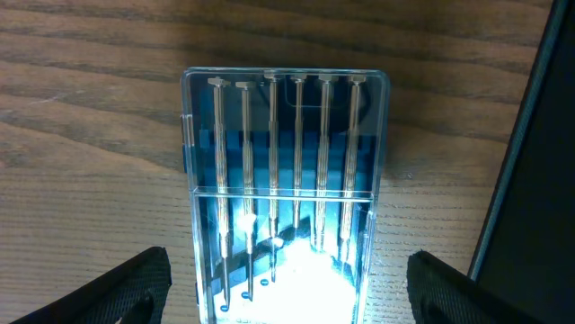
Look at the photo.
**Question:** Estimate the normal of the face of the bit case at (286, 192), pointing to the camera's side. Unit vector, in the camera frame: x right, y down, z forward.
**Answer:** [-0.04, 0.30, -0.95]

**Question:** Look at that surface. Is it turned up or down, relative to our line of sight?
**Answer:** Down

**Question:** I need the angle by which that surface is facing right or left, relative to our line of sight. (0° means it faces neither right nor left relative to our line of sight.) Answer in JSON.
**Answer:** {"direction": "left", "degrees": 3}

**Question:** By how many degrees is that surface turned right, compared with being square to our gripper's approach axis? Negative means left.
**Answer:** -2

